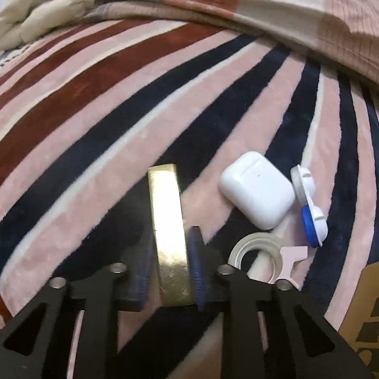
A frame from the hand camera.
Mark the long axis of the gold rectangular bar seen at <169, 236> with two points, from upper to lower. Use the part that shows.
<160, 165> and <179, 305>
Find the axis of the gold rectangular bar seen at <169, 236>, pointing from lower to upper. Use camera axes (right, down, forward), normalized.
[-0.17, -0.92, 0.36]
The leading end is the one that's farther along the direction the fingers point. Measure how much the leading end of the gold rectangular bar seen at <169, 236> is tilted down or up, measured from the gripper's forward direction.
Up by 50 degrees
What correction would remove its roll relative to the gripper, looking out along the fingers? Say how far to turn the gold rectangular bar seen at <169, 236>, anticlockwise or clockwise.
Turn it clockwise by 10 degrees
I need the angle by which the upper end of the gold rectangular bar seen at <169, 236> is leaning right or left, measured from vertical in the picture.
Left by 8 degrees
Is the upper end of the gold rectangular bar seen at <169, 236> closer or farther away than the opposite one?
Farther away
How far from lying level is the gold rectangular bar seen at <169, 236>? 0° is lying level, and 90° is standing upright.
3 degrees
